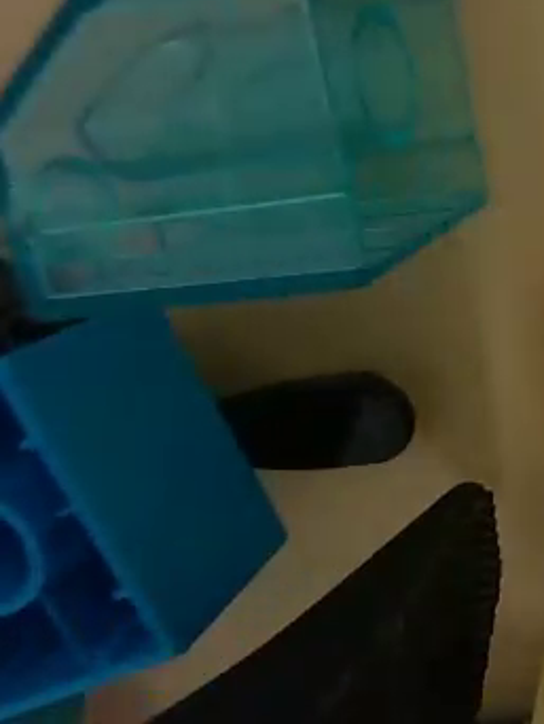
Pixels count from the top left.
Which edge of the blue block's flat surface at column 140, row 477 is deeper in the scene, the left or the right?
right
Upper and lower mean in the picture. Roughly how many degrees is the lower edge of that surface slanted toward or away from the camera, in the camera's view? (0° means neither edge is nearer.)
toward by 9 deg
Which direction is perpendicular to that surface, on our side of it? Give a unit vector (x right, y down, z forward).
[0.79, -0.16, -0.59]
